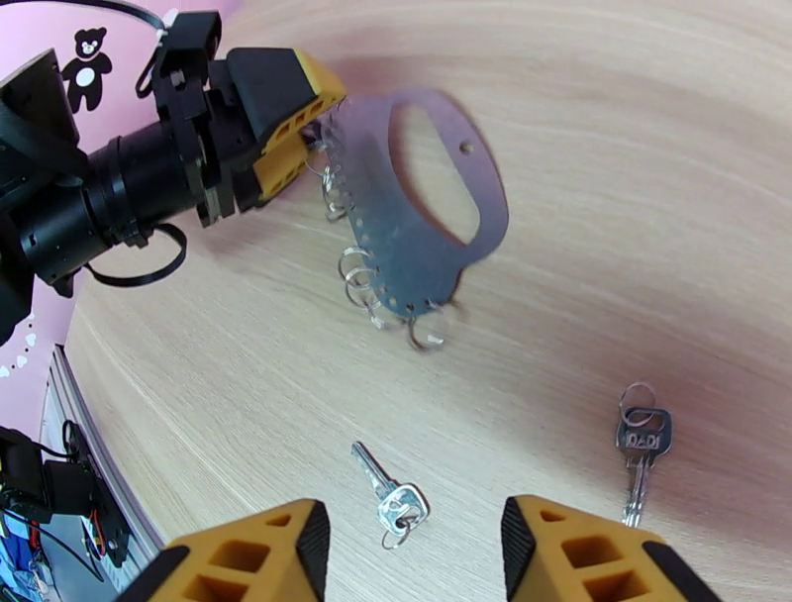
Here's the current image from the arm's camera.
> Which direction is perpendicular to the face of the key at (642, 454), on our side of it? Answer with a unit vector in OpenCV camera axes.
[-0.48, -0.24, -0.84]
